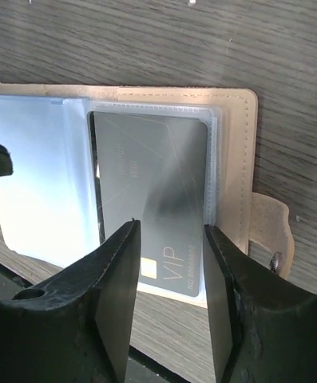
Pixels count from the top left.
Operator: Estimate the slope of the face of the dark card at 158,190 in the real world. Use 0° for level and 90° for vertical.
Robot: 2°
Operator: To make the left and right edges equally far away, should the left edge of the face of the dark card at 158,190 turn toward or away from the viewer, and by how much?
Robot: Turn it 27° toward the viewer
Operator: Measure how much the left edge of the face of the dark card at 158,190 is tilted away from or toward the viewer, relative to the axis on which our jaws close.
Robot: 23° away from the viewer
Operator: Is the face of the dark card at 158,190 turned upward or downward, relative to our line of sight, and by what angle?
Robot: 23° downward
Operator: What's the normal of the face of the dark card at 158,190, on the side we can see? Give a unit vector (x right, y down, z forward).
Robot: (-0.43, 0.35, -0.83)
